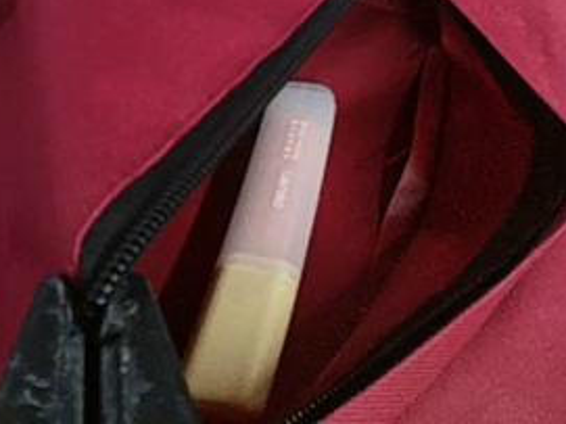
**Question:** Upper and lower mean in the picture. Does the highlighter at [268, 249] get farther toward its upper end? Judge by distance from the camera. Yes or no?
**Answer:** yes

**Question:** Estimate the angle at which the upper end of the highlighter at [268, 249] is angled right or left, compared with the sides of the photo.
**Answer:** 14° right

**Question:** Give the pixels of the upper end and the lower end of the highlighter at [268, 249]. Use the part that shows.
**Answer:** [304, 82] and [222, 413]

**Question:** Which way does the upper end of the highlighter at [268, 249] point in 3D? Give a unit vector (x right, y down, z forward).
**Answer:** [0.18, -0.86, 0.48]

